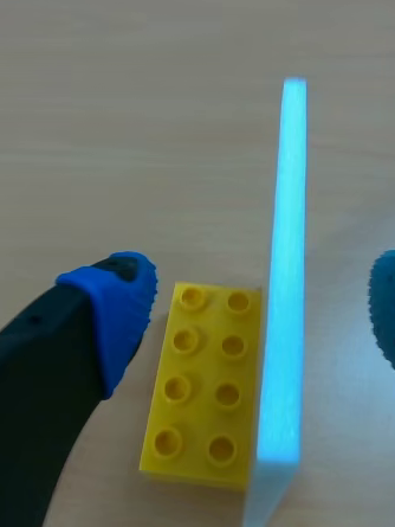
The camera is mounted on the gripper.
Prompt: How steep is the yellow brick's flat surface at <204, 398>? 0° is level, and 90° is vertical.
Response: 4 degrees

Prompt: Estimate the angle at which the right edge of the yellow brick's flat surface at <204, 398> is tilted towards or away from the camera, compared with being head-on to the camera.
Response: 6 degrees towards

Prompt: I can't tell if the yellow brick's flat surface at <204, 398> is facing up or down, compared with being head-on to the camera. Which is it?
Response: up

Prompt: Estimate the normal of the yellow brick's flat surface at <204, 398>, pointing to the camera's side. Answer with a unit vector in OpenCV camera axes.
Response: [-0.11, -0.53, -0.84]

